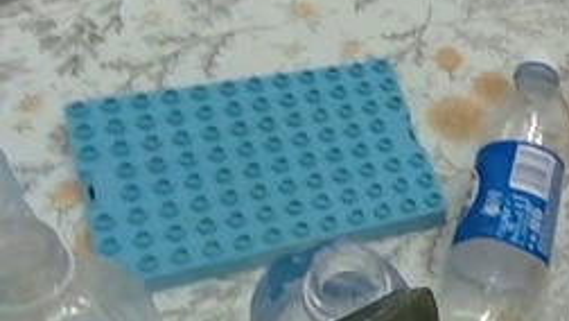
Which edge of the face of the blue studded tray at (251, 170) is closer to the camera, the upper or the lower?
Lower.
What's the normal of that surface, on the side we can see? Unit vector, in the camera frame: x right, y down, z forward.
(-0.03, -0.57, -0.82)
